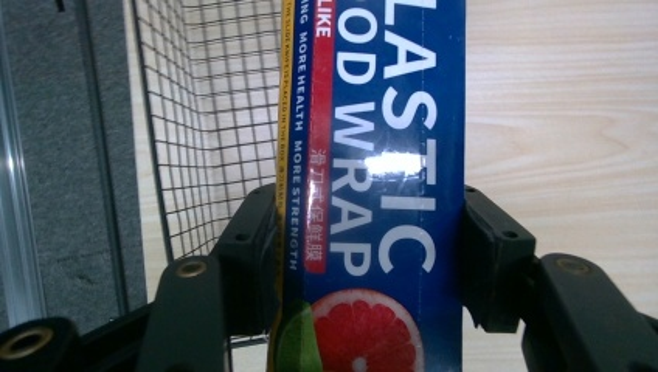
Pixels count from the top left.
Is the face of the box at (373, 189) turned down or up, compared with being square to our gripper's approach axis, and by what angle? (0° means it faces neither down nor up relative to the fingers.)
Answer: Up by 22 deg.
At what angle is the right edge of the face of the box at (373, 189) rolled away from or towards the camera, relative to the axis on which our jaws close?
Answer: Away by 6 deg.
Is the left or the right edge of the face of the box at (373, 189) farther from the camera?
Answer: Right.
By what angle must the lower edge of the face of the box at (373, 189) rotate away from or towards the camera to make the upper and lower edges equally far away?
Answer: Turn it away from the camera by 4 deg.
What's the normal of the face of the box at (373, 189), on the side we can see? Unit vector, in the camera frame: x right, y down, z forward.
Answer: (0.10, -0.07, -0.99)
